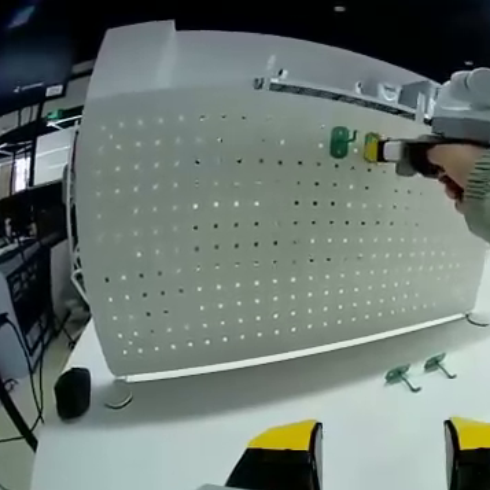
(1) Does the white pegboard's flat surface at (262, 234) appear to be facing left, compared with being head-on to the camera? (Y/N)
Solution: N
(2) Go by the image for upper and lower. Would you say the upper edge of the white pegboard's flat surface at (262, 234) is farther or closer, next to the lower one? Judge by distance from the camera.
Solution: Closer
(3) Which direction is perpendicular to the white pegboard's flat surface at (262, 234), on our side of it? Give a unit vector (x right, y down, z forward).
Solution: (0.14, 0.22, -0.97)
